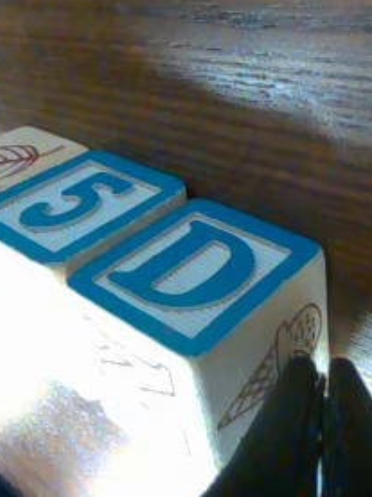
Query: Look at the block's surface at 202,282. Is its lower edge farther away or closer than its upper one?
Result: Closer.
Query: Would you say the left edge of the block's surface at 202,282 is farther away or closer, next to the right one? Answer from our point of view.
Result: Farther away.
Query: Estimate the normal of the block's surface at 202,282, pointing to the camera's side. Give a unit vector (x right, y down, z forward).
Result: [-0.15, -0.81, -0.57]
